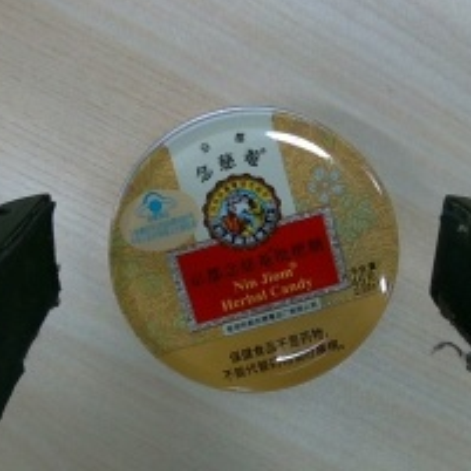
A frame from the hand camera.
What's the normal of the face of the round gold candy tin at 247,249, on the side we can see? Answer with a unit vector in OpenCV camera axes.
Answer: [0.09, 0.23, -0.97]
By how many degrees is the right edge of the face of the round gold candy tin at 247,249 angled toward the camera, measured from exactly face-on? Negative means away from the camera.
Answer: -7
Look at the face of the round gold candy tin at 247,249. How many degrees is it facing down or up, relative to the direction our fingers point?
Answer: 10° up.
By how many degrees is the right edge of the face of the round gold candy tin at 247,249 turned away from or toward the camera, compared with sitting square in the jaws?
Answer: 1° away.
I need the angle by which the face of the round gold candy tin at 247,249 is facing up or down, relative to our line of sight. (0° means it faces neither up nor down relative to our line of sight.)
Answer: 15° down.
